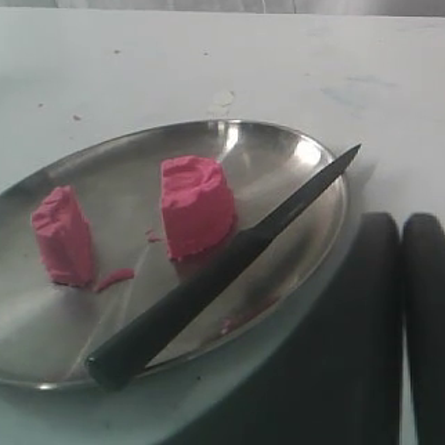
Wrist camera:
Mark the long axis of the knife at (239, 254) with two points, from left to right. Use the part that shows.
(95, 382) and (360, 146)
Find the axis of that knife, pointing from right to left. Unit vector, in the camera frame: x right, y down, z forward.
(-0.63, 0.51, -0.59)
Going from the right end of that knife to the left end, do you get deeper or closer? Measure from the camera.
closer
